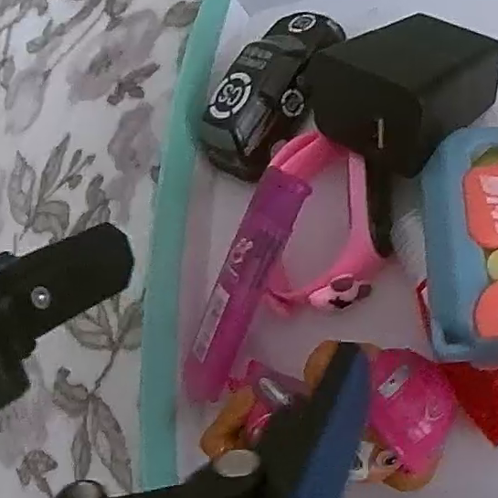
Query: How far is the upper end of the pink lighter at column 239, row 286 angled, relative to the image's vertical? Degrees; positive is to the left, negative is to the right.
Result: -22
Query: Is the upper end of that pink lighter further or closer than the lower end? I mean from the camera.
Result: closer
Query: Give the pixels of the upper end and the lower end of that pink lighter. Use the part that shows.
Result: column 288, row 173 and column 197, row 401
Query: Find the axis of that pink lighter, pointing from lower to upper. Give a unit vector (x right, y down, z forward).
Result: x=0.39, y=-0.90, z=-0.20
